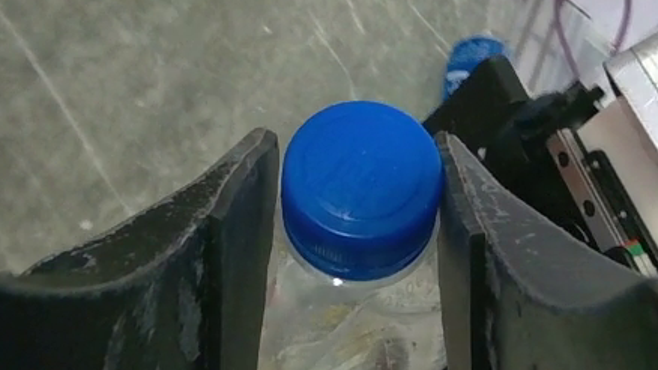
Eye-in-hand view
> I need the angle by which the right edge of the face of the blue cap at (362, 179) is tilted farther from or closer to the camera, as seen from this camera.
0 degrees
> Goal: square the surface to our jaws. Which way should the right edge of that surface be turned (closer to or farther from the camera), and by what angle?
turn it 1 degree closer to the camera
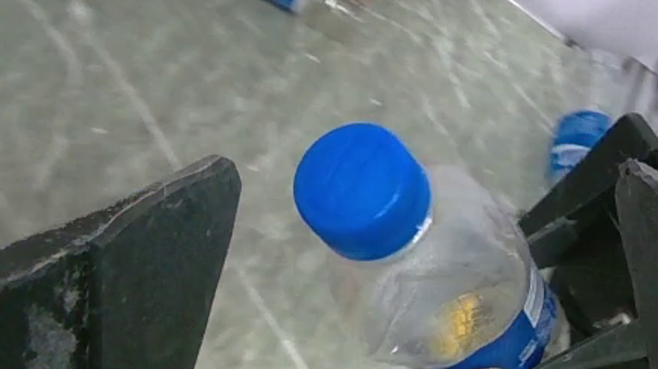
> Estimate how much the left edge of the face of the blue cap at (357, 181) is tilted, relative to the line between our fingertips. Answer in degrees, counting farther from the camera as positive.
5
